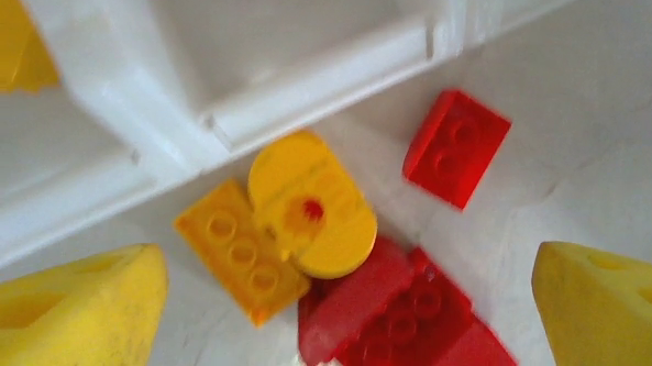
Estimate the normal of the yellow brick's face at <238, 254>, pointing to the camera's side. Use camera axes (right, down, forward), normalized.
(-0.04, 0.23, -0.97)
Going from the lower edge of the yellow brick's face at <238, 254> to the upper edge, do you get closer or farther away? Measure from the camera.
closer
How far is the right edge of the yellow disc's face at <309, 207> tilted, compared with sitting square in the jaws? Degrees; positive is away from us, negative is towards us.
4
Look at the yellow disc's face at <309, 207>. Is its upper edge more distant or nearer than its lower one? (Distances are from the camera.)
nearer
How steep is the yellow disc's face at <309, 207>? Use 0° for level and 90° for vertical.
3 degrees
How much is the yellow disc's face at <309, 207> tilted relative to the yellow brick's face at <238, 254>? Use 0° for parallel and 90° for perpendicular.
4 degrees
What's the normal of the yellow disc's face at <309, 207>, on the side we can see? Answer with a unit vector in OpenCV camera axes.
(0.03, 0.24, -0.97)
